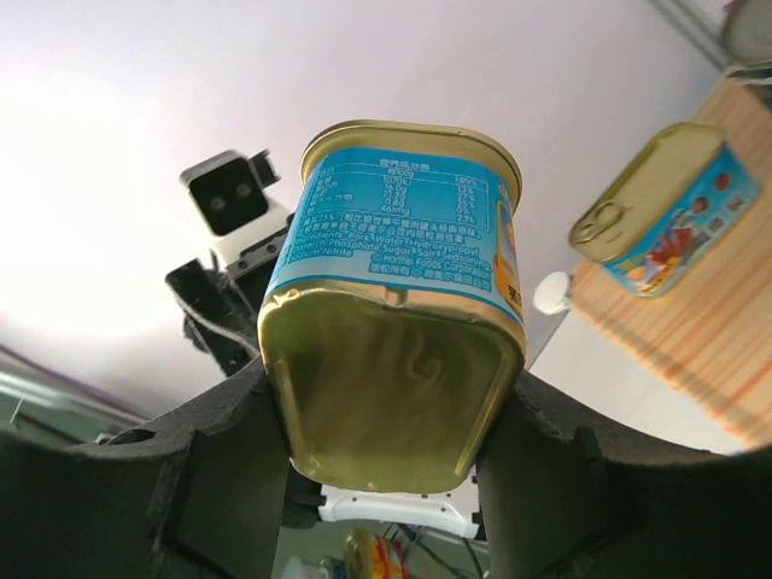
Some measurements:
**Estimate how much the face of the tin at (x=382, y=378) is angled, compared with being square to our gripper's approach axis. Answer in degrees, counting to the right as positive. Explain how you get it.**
Normal (right, down, forward): x=-0.10, y=0.65, z=-0.76
Fingers: x=0.00, y=-0.78, z=0.63
Result: -6

